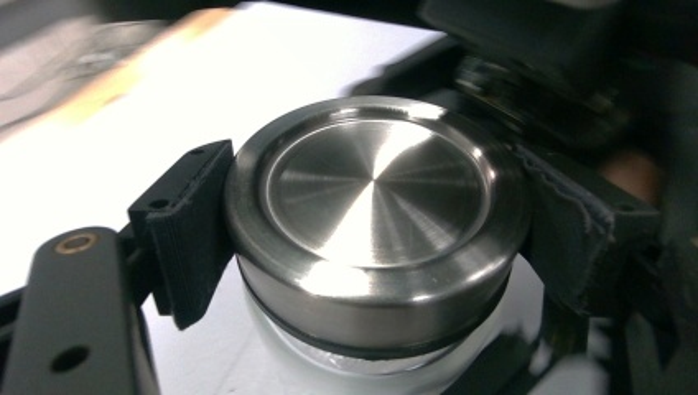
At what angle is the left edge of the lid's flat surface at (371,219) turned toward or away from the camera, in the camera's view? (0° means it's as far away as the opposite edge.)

Toward by 3°.

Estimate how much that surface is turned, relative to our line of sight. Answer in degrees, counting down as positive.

-38

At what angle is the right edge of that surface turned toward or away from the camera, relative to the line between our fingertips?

0°.

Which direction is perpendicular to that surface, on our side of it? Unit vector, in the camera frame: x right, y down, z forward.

x=-0.01, y=-0.66, z=-0.75

